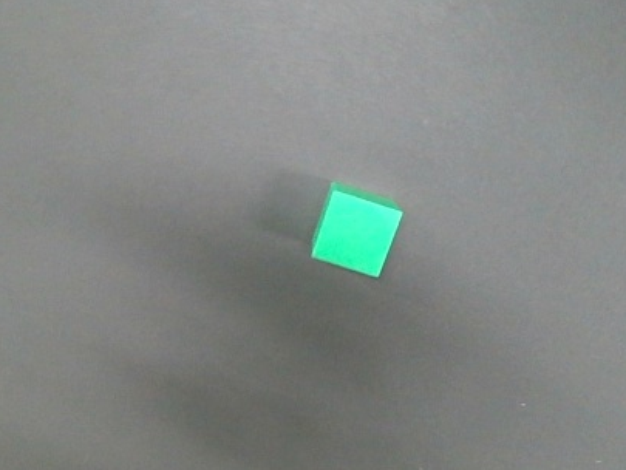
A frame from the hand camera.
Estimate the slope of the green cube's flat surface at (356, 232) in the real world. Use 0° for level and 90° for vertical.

3°

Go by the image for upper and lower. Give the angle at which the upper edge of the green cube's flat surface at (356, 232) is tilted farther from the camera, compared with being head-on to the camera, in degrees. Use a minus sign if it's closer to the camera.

-8

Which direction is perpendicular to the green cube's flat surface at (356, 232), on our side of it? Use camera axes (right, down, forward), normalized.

[-0.04, 0.15, -0.99]

